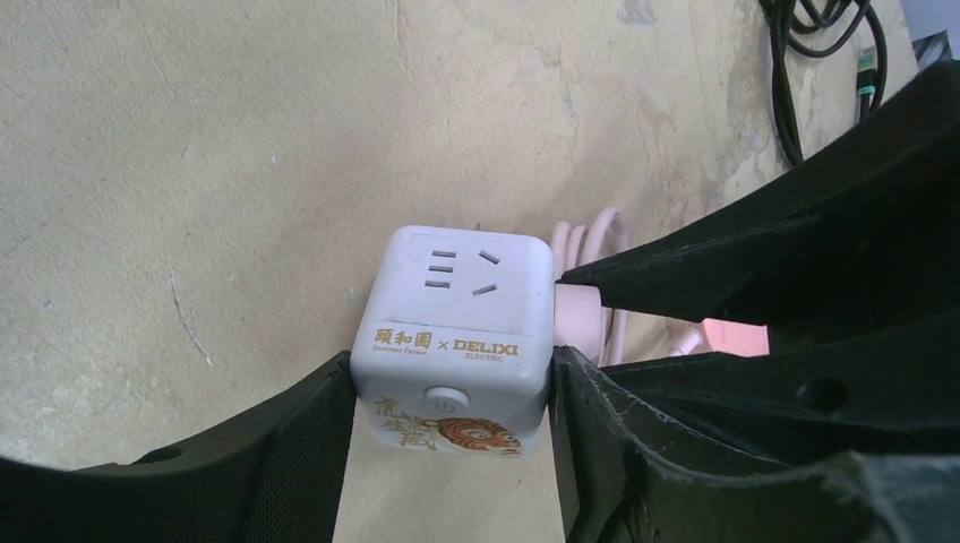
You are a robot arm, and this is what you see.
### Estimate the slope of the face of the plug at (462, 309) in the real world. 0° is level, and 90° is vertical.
49 degrees.

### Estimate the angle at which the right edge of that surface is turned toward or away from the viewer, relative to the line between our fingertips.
0 degrees.

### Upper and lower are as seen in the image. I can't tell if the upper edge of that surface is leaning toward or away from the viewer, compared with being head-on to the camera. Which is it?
Away from the viewer.

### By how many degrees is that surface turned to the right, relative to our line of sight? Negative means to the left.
-2

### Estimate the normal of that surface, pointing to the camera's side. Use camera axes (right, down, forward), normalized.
x=0.01, y=-0.64, z=-0.77

